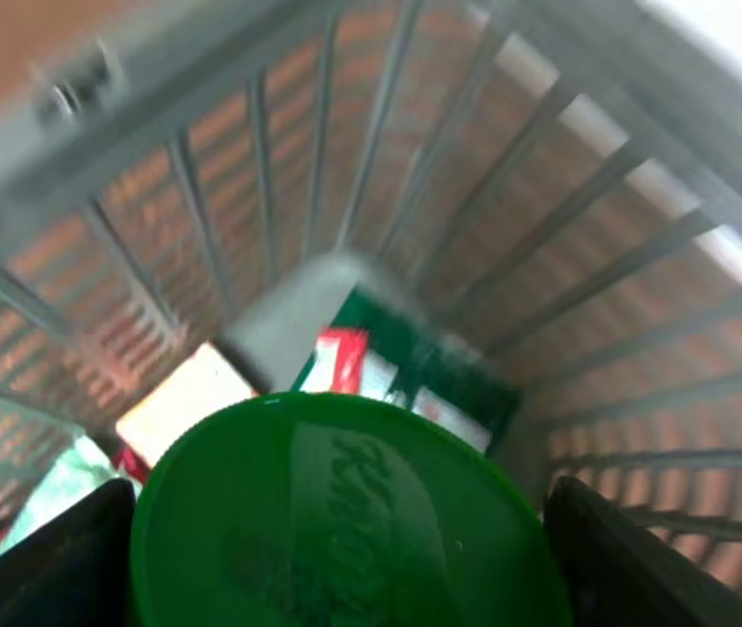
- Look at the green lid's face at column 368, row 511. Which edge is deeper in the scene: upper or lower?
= upper
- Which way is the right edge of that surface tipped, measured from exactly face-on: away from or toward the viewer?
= away
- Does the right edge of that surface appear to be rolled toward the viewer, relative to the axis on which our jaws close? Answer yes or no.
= no
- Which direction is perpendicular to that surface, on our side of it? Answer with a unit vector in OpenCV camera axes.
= x=0.23, y=-0.63, z=-0.74
